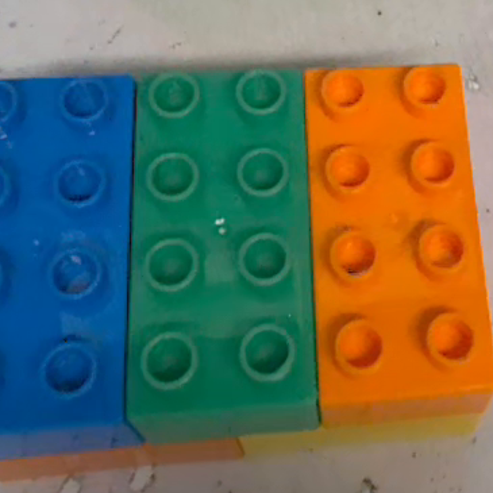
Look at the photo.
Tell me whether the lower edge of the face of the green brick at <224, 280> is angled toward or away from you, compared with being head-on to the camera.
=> toward
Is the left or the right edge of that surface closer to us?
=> right
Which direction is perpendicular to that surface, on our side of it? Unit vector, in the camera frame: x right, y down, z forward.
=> (-0.12, -0.36, -0.92)
